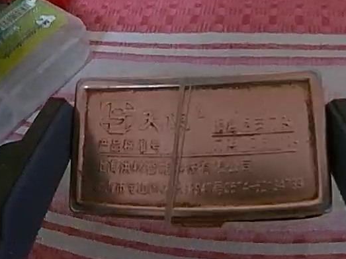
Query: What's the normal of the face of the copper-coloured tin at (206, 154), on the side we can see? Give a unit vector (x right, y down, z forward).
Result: [-0.20, -0.28, -0.94]
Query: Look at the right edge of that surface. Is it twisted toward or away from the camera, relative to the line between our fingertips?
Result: Toward
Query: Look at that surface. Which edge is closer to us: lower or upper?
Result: Lower
